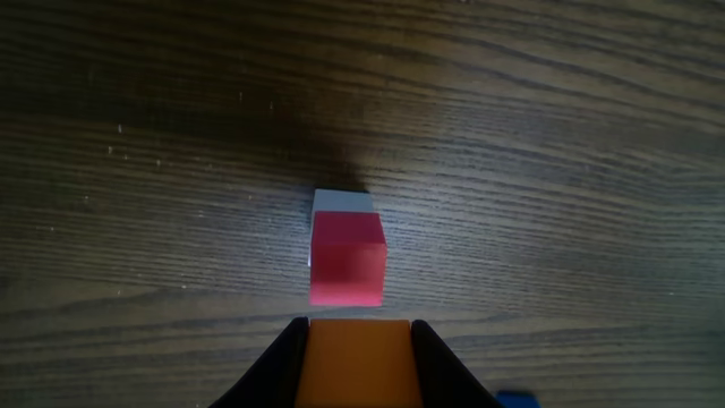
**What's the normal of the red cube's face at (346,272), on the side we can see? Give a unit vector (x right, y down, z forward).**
x=0.08, y=0.29, z=-0.95

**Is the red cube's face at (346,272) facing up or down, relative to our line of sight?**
Down.

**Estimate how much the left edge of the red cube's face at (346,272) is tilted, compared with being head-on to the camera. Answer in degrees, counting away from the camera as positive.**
-3

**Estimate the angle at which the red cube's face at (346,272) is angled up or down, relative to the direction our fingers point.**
9° up.

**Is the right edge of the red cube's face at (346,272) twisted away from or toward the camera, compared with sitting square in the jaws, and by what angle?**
7° away.

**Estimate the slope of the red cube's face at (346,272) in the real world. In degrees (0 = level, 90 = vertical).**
4°.

